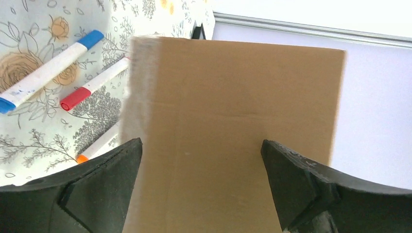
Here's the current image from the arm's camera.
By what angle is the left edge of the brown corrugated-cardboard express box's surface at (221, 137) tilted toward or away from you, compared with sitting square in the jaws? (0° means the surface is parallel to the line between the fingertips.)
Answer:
away by 6 deg
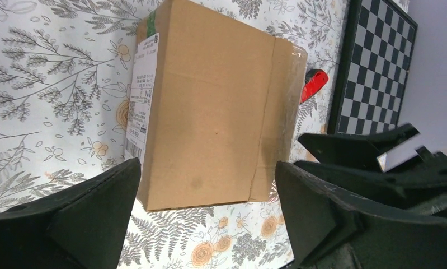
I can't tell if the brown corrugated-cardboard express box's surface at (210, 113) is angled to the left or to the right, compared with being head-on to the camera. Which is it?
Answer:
right
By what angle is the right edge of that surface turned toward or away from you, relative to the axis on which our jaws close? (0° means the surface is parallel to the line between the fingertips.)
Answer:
away by 30 deg
